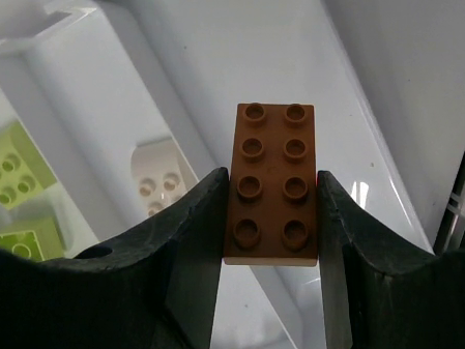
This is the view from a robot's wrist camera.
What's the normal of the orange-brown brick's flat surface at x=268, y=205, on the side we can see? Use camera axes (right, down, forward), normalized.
[-0.12, -0.46, -0.88]

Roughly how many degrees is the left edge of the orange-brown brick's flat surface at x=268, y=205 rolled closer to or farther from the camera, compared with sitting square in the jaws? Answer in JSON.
{"direction": "none", "degrees": 0}

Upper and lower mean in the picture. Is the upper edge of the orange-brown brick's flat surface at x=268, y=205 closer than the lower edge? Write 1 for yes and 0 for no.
0

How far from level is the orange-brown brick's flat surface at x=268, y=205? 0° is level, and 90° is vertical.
45 degrees.

